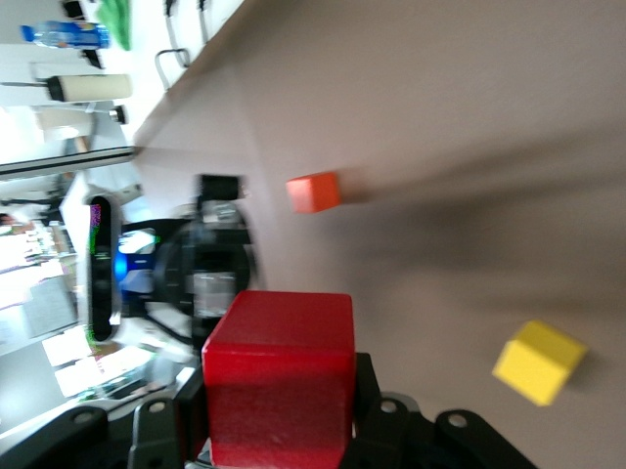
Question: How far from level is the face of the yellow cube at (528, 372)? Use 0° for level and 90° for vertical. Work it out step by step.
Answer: Normal (right, down, forward): x=-0.83, y=0.16, z=-0.54
Up: x=-0.76, y=0.27, z=-0.60
Result: 8 deg

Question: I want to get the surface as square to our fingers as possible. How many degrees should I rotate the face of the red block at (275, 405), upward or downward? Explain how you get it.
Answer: Normal (right, down, forward): x=-0.08, y=0.19, z=-0.98
Fingers: x=0.00, y=-0.11, z=0.99
Result: Turn it up by 4 deg

